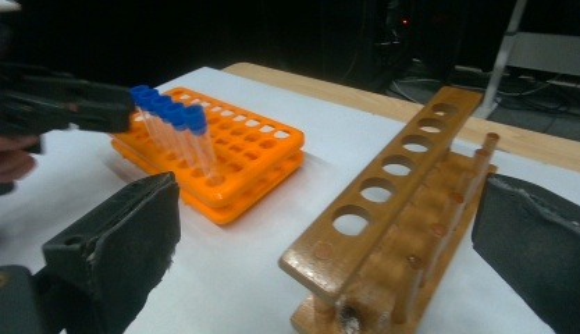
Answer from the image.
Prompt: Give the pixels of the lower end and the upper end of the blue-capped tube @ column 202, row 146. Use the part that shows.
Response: column 213, row 185 and column 191, row 106

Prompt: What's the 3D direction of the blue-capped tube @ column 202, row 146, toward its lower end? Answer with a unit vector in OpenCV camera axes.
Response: [0.01, 0.71, 0.70]

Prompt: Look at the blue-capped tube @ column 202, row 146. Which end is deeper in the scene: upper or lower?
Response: lower

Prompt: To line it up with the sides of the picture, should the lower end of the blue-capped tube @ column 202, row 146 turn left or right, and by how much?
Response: turn it 16 deg left

